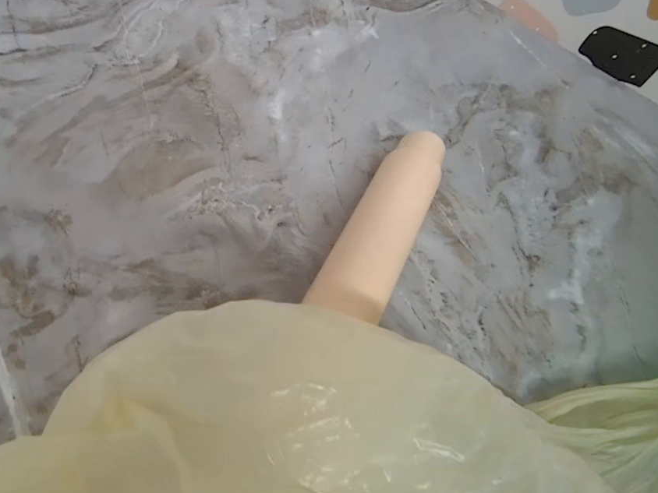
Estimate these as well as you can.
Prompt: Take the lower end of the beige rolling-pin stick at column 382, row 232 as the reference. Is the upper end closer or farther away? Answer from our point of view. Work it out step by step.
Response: Ends: upper column 433, row 133; lower column 336, row 321
Axis, lower to upper (right, down, forward): [0.38, -0.66, 0.65]
Result: Farther away.

